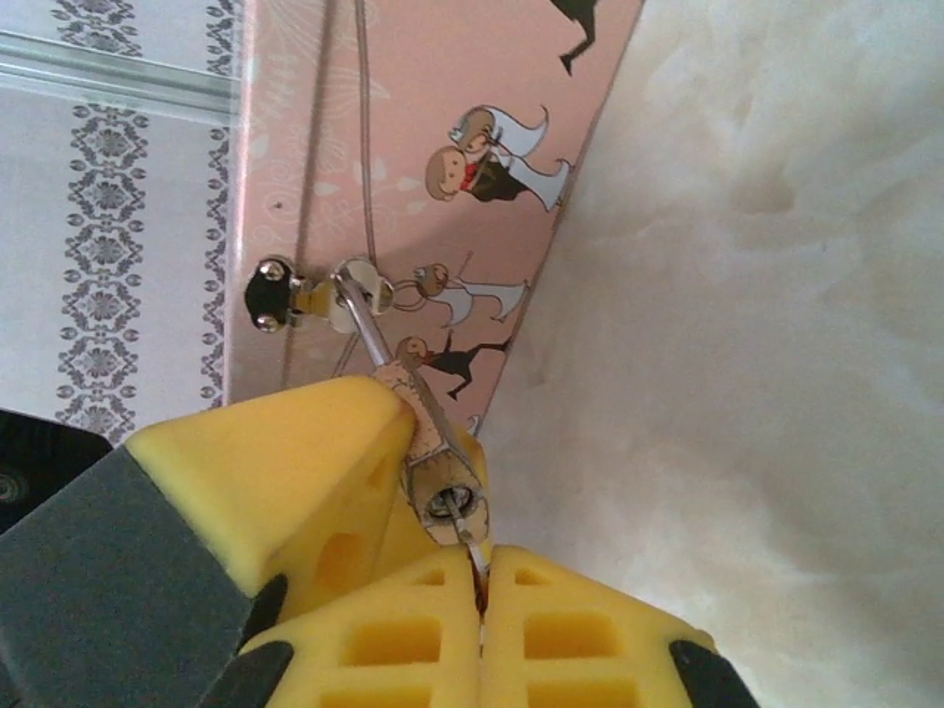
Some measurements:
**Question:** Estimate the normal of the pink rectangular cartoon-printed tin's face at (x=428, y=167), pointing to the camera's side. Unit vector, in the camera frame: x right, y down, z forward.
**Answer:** (0.32, 0.62, -0.72)

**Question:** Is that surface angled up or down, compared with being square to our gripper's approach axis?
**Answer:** Down

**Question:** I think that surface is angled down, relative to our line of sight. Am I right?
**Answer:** Yes

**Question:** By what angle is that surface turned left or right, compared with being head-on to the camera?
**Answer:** 16 degrees right

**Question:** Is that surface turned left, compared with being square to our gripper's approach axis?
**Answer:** No

